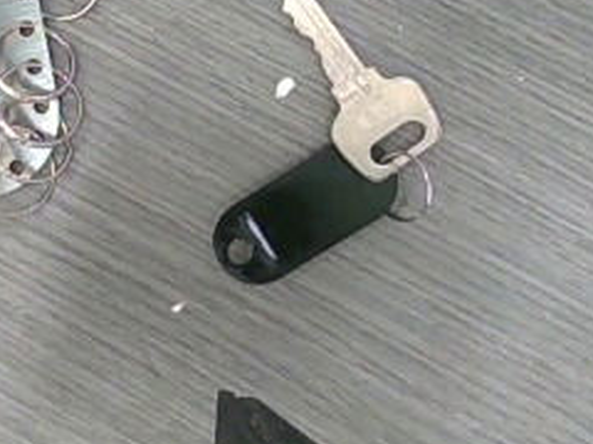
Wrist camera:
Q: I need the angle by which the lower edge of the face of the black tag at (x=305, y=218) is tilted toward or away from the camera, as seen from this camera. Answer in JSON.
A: {"direction": "toward", "degrees": 3}
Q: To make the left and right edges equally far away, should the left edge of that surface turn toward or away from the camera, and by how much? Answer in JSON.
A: {"turn": "away", "degrees": 6}
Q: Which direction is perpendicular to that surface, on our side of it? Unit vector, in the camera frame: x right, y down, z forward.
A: (0.10, -0.06, -0.99)
